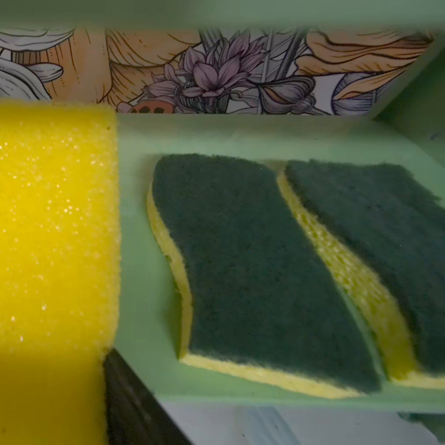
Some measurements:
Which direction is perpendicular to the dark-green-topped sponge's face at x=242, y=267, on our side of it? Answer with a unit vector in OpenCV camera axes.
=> x=0.39, y=-0.57, z=-0.72
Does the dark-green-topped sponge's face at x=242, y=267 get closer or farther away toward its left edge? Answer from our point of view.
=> closer
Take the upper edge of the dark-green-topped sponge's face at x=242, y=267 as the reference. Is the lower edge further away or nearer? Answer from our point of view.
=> nearer
